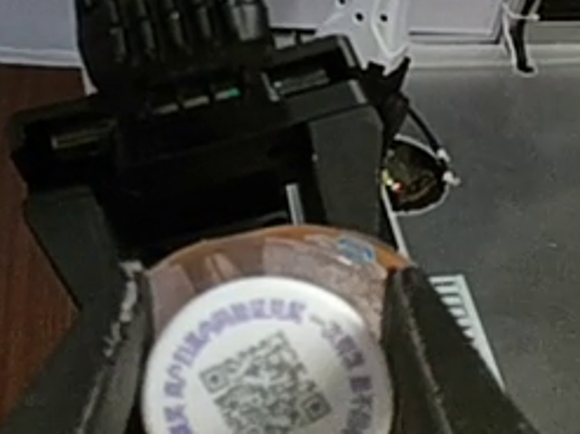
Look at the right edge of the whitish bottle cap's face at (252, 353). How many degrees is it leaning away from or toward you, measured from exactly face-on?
3 deg toward

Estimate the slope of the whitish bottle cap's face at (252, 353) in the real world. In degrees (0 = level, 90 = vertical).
31 deg

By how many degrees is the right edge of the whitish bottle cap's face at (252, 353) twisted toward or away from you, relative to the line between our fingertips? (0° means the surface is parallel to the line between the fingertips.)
2 deg toward

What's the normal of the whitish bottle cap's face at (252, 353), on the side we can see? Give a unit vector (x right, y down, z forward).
[-0.01, -0.19, -0.98]

